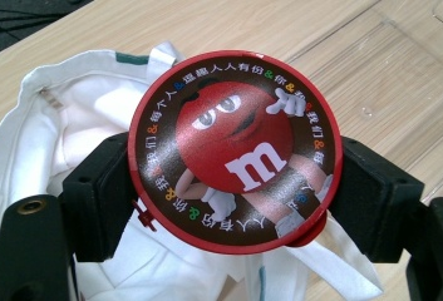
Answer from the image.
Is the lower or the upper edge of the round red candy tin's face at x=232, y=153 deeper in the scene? upper
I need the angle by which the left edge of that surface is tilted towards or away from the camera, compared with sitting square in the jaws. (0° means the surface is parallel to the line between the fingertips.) 1 degree towards
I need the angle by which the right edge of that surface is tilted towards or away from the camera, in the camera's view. 5 degrees away
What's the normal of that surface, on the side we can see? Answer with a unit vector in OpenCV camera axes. (0.05, -0.20, -0.98)
